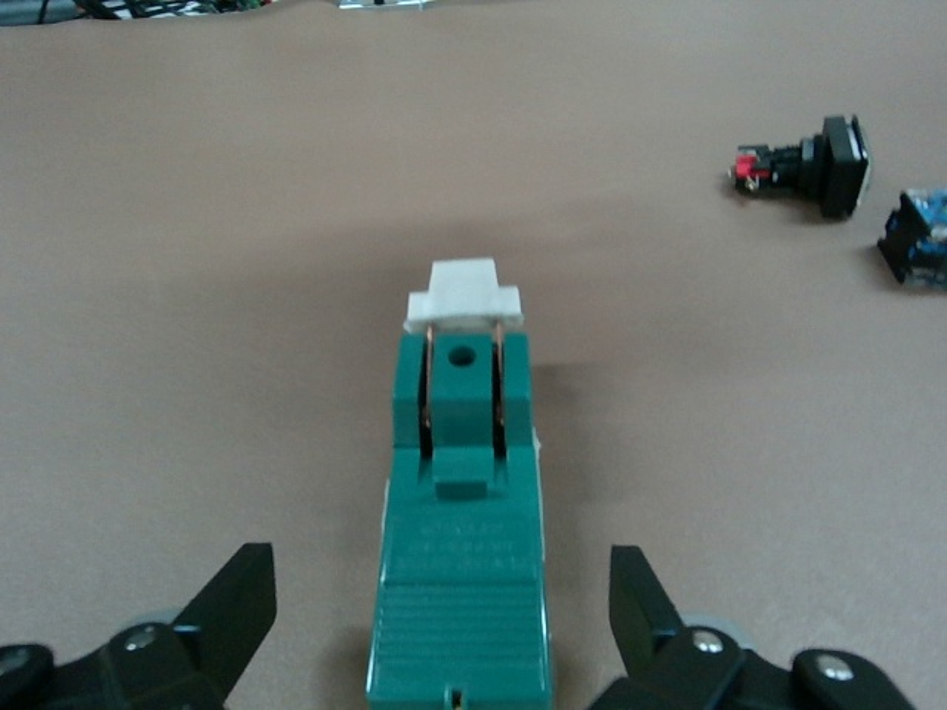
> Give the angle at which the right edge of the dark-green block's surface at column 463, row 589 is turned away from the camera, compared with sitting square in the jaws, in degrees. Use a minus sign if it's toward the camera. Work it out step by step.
Normal (right, down, forward): [-0.05, -0.66, -0.75]
Line between the fingertips: [1.00, -0.02, -0.01]
Result: -2
